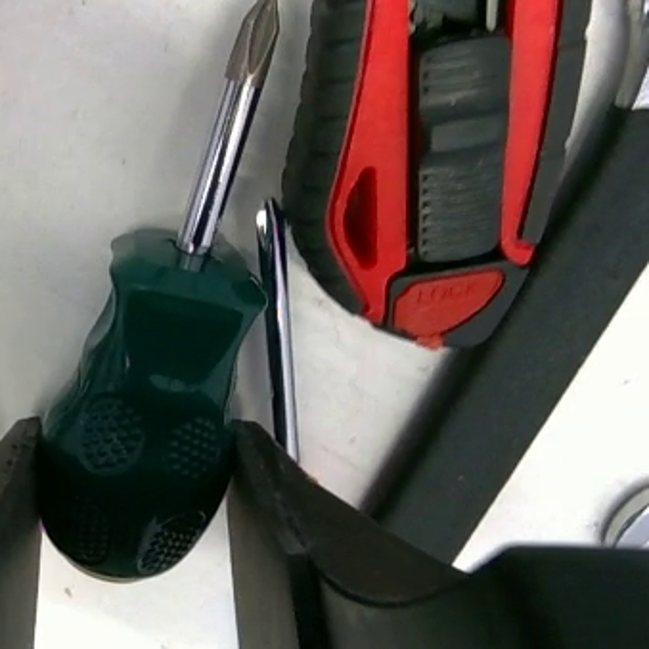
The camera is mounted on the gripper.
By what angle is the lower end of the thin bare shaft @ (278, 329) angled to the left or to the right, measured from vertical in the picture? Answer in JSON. {"direction": "right", "degrees": 4}
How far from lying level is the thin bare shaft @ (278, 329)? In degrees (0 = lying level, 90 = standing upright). 3°
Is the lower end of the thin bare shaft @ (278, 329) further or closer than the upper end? further
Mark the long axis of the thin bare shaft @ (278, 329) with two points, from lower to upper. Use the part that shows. (288, 460) and (269, 198)
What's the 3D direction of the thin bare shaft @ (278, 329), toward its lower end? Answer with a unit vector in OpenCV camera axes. [0.03, 0.86, 0.51]
